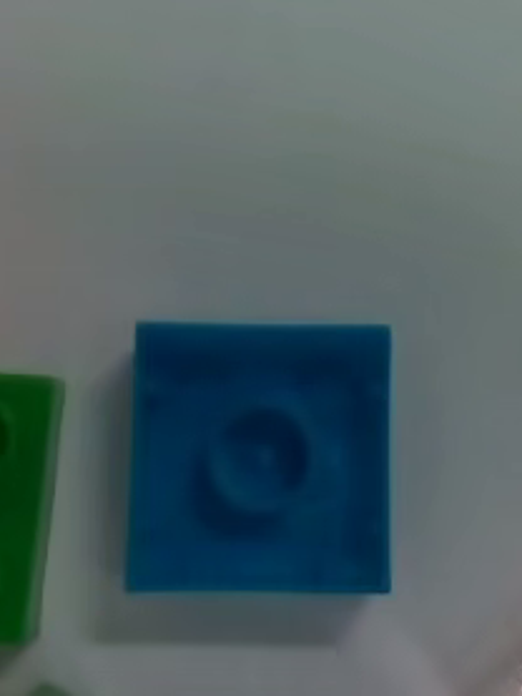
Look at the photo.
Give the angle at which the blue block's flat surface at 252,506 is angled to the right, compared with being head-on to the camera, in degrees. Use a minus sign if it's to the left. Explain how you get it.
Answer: Normal (right, down, forward): x=-0.04, y=-0.06, z=-1.00
Result: -3
